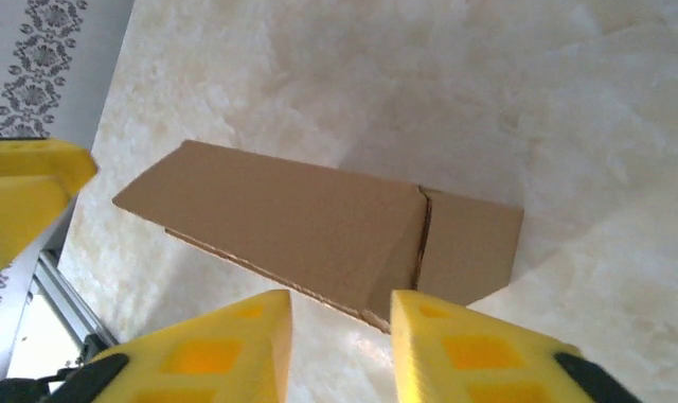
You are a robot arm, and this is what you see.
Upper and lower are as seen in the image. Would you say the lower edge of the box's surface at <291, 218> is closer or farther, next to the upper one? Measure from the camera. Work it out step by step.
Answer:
Normal (right, down, forward): (-0.32, -0.65, -0.69)
Result: Closer
